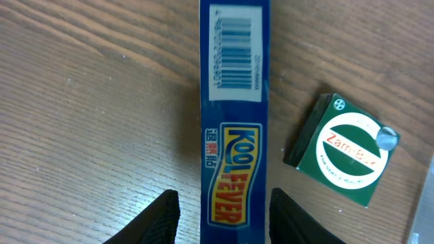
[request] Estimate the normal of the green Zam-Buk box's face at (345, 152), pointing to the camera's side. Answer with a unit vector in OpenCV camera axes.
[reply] (0.07, -0.04, -1.00)
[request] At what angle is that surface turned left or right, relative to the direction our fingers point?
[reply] 5 degrees right
